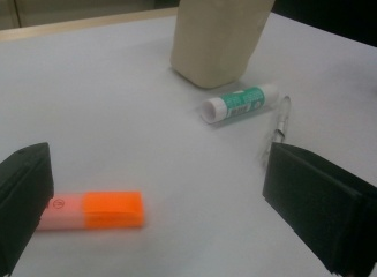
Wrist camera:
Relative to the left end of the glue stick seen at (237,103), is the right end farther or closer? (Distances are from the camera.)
farther
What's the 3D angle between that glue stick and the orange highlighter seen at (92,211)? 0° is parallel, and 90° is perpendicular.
19 deg
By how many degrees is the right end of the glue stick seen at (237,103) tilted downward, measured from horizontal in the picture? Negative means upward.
-17
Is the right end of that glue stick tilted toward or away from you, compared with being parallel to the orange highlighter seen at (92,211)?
away
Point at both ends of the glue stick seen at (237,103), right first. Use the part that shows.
(277,91) and (201,114)
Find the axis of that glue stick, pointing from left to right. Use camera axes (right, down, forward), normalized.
x=0.80, y=-0.28, z=0.53
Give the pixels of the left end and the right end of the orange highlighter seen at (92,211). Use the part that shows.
(37,215) and (143,206)
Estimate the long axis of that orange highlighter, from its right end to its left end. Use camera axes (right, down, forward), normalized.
x=-0.94, y=0.05, z=-0.34
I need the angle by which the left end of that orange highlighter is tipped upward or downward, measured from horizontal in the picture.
down by 5 deg
